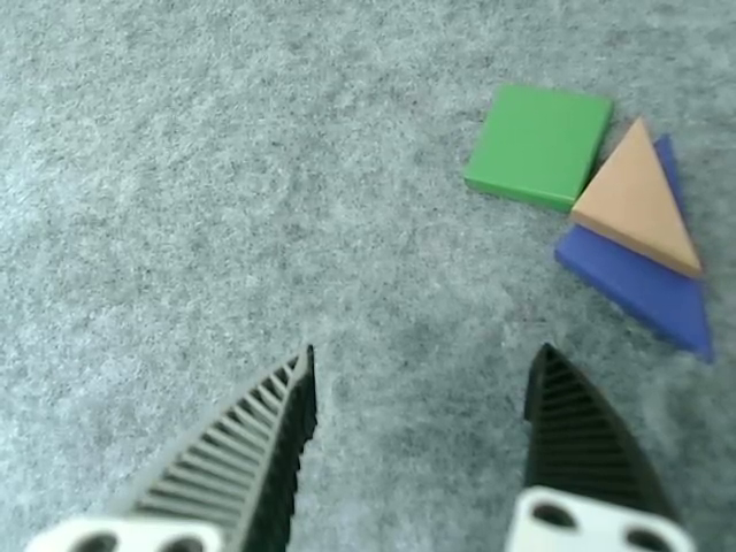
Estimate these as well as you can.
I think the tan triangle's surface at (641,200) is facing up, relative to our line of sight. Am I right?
Yes
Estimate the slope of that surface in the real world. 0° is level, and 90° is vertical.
0 degrees
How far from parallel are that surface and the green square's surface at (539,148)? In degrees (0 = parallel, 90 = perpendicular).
2 degrees
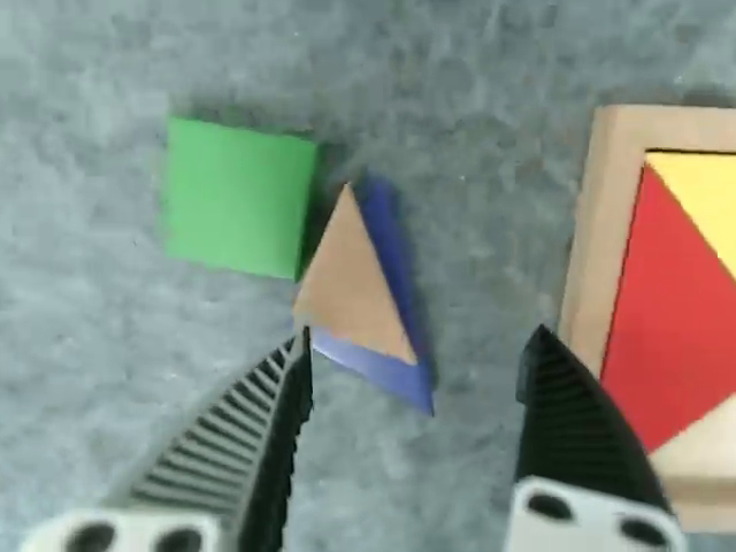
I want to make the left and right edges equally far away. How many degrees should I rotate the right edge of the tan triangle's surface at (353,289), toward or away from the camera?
Turn it 1 degree away from the camera
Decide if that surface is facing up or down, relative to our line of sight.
Down
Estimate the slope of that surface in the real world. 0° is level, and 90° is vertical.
1 degree
